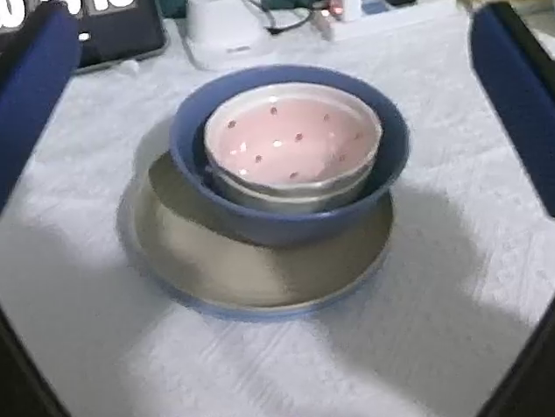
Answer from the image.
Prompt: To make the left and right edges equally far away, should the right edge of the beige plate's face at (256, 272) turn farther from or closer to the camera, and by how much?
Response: turn it closer to the camera by 2 deg

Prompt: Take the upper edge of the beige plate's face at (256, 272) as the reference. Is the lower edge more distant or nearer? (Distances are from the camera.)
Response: nearer

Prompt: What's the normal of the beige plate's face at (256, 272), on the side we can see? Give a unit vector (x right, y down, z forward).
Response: [0.04, -0.71, -0.70]

